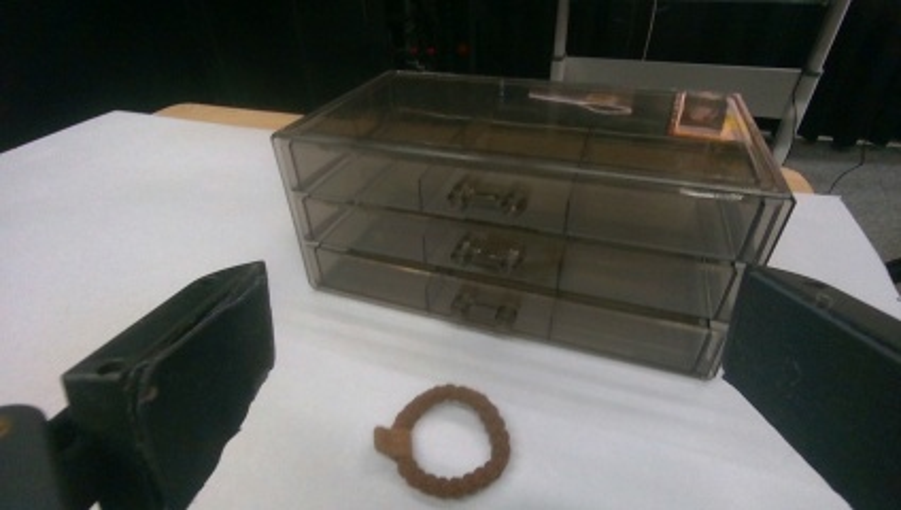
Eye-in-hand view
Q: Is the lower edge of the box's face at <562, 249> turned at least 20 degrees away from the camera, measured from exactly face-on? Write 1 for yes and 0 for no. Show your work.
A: Normal (right, down, forward): x=-0.34, y=0.54, z=-0.77
Result: 1
